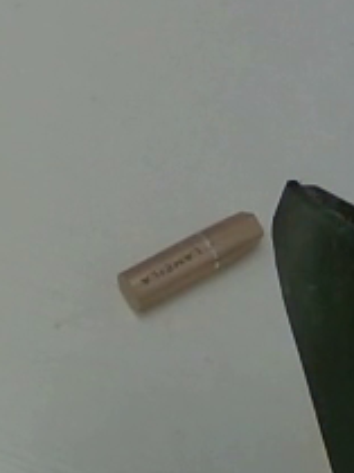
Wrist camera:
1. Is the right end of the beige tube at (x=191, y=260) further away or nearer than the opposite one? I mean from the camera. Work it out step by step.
Ends: right (x=261, y=223); left (x=122, y=296)
Axis, left to right (right, down, forward): (0.83, -0.43, 0.36)
Result: further away
